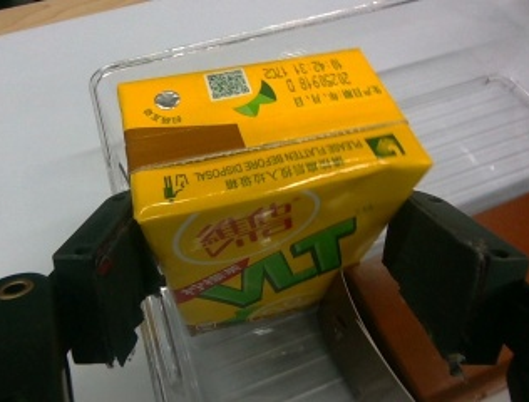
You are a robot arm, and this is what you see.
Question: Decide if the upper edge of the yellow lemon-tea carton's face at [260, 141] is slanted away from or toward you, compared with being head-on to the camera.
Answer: Away

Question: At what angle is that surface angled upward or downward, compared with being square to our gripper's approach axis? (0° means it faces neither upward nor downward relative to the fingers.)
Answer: Up by 41°

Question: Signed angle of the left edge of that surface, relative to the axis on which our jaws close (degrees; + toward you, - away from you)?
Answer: -1

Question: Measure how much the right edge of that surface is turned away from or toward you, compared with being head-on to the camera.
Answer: Away by 3°

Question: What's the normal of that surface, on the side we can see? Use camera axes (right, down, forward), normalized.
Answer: x=0.05, y=-0.40, z=-0.92

